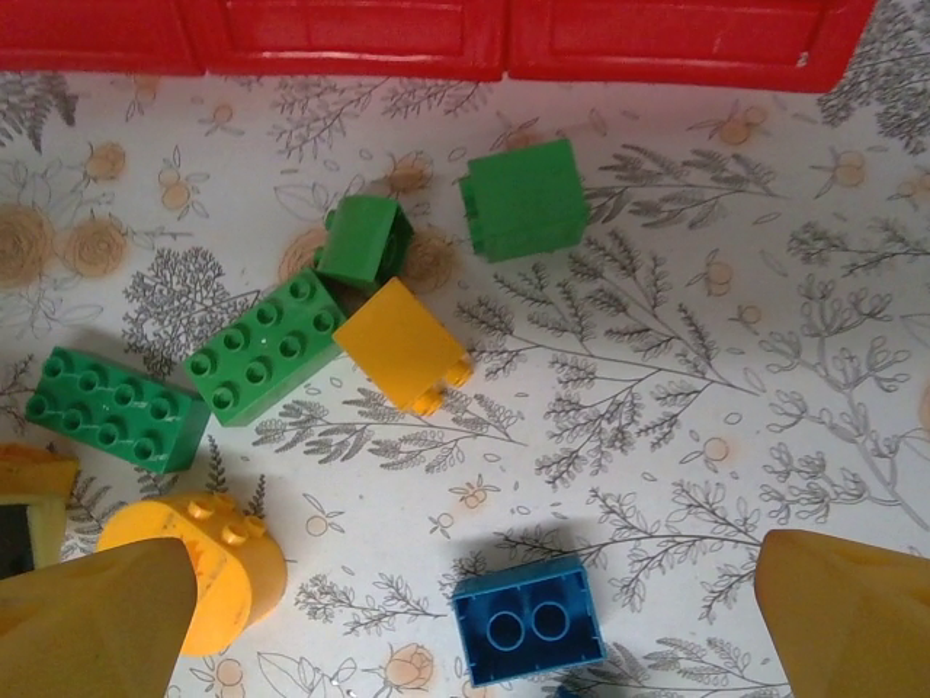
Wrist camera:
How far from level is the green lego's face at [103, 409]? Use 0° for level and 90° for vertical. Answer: 4°
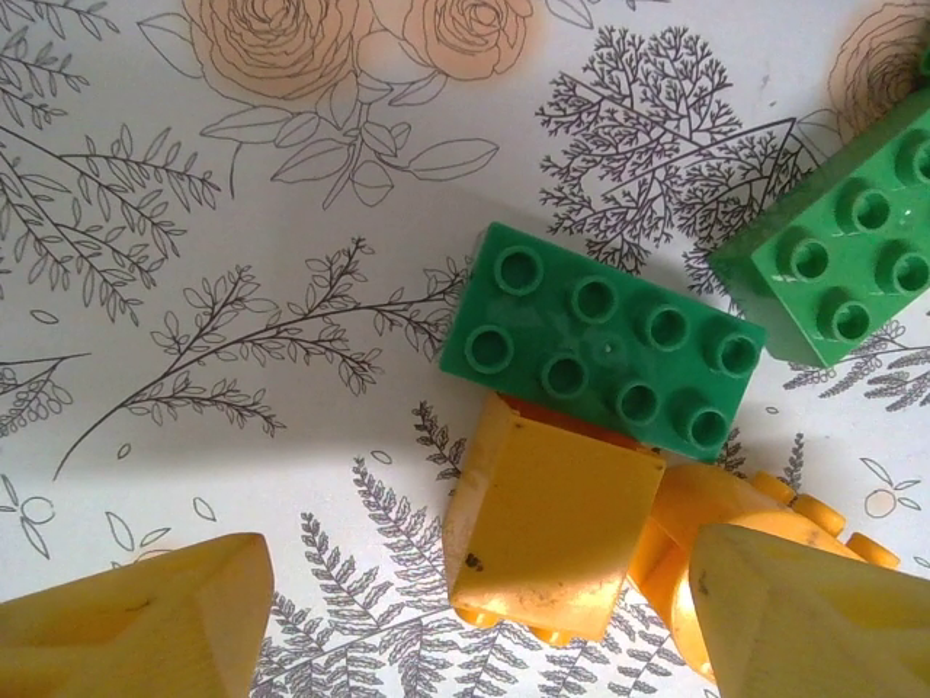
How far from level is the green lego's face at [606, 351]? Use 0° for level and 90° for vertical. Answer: 3°
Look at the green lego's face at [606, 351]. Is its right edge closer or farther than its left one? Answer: farther
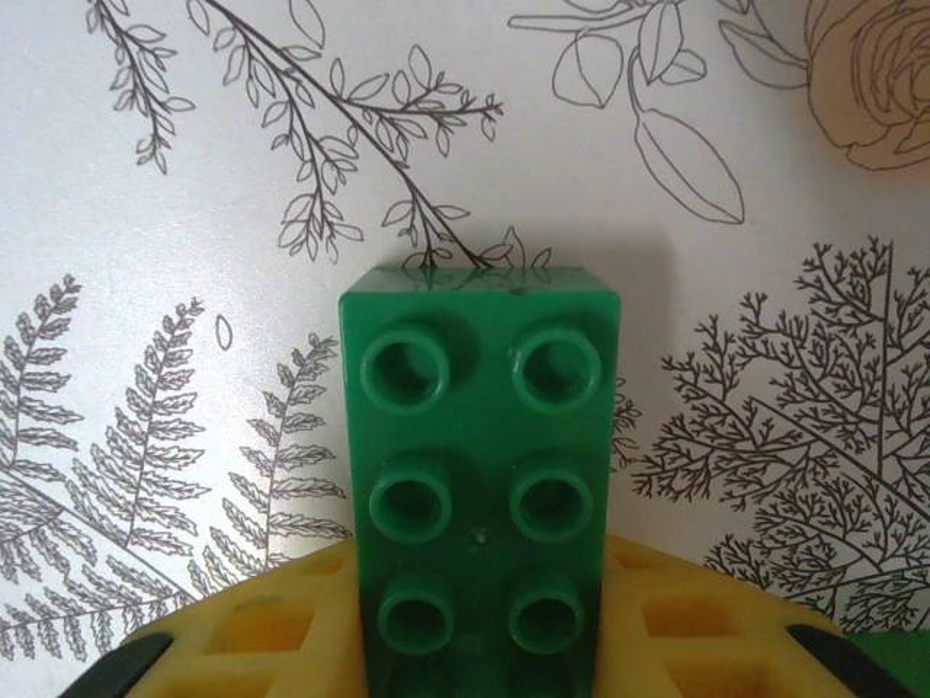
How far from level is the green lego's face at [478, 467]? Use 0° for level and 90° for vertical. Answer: 1°
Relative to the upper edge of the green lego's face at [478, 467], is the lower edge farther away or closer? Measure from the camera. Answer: farther away
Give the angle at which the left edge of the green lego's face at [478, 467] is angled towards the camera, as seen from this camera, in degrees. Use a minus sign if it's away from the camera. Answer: 1
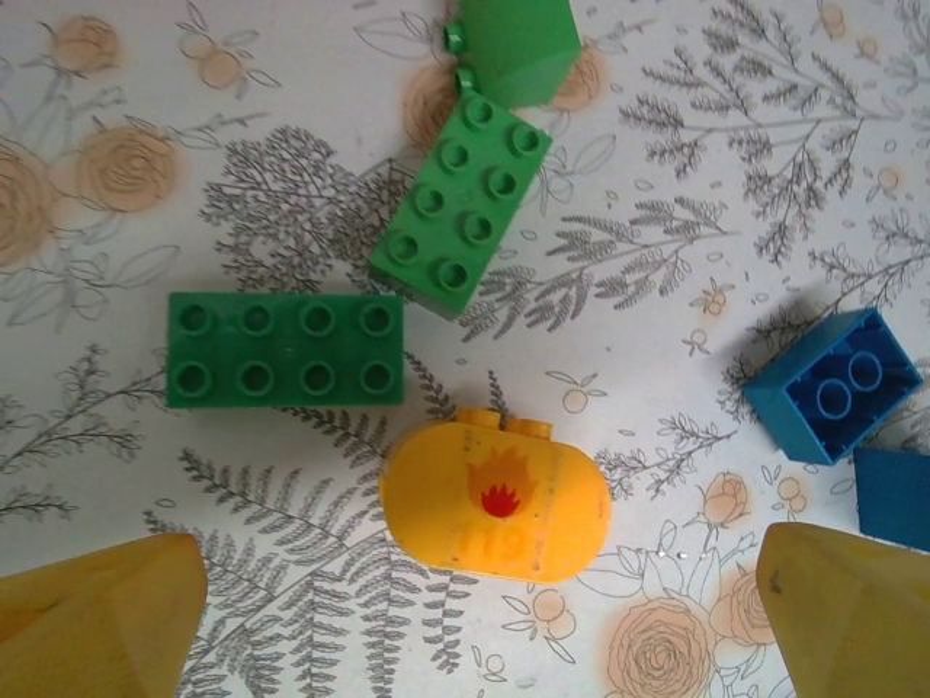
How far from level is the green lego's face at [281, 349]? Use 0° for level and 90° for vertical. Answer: 2°
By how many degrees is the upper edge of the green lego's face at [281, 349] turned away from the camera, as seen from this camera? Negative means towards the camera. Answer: 7
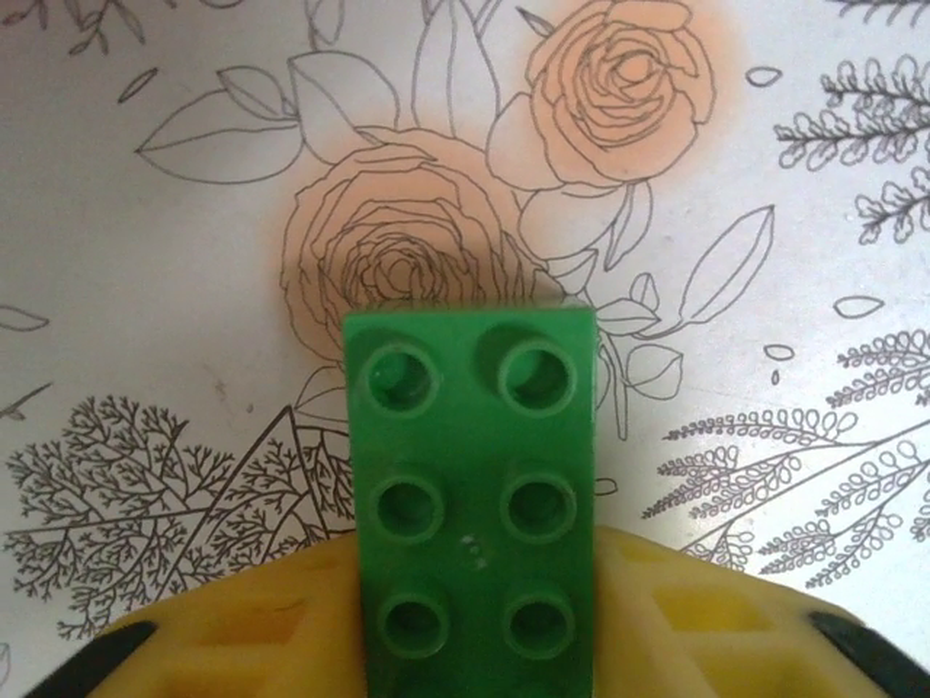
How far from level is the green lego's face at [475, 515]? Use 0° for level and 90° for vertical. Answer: 1°
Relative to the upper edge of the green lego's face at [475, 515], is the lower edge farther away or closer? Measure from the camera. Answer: farther away
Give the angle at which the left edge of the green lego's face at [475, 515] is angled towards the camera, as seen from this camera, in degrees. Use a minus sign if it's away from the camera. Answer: -2
